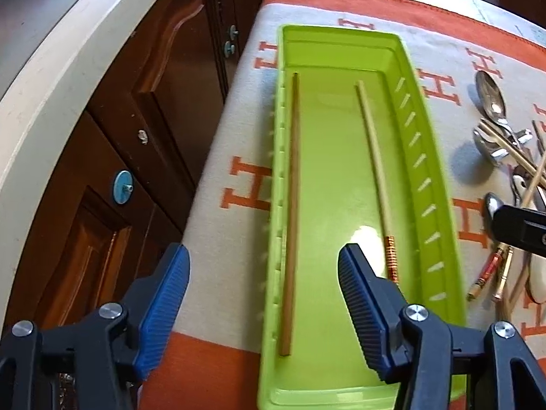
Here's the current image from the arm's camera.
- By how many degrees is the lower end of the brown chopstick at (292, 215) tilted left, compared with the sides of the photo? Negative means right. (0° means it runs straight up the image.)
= 2
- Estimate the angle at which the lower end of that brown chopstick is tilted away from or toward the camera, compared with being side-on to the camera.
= 27 degrees toward
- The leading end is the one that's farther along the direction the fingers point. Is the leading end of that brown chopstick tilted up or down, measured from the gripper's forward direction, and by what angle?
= 45 degrees up
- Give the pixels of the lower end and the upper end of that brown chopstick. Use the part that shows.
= (284, 356) and (295, 72)
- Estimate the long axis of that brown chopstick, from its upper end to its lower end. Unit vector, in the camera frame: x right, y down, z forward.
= (-0.06, 0.91, -0.40)
